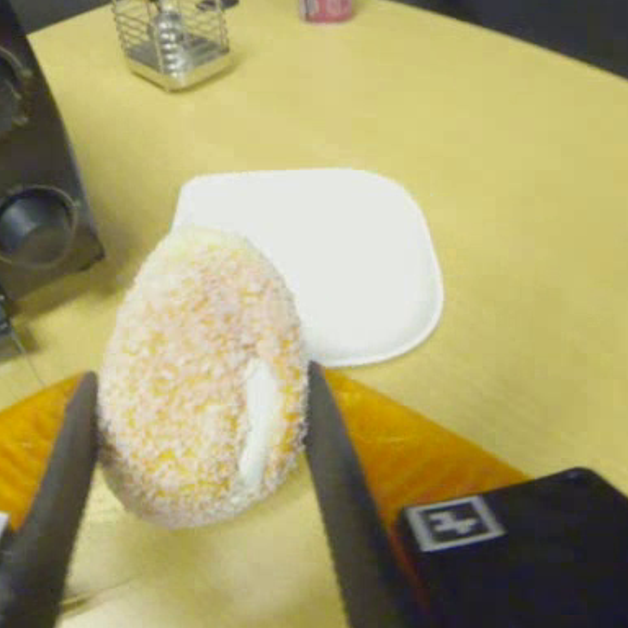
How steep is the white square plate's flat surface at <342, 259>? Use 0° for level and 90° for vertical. 5 deg
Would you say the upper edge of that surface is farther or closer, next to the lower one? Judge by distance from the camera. farther
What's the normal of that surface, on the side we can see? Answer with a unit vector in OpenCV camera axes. [-0.01, -0.51, -0.86]
